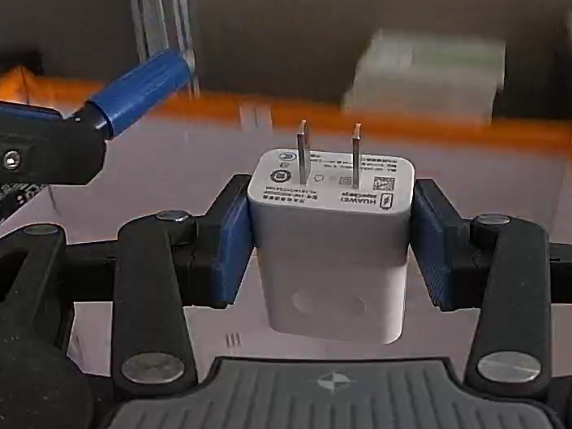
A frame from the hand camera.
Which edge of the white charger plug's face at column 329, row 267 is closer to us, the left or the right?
right
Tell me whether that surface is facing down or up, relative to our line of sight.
down
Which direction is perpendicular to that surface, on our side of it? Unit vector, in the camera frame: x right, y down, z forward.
[-0.20, 0.61, -0.77]
